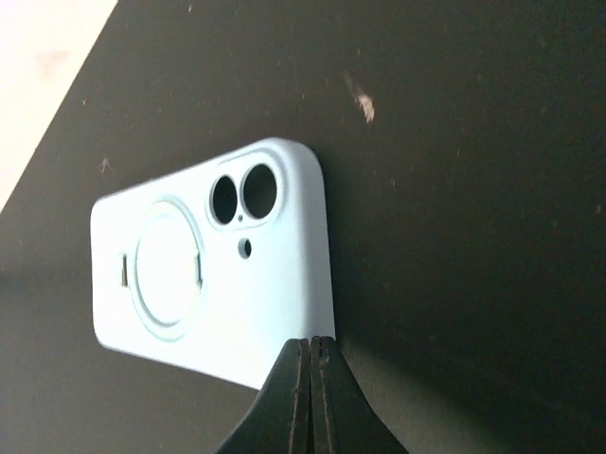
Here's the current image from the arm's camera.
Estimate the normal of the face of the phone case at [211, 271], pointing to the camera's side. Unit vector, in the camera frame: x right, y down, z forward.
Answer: [-0.65, -0.02, -0.76]
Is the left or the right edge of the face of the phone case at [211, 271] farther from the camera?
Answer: the left edge
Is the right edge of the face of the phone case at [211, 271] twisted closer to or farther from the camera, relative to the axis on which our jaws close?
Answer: closer to the camera
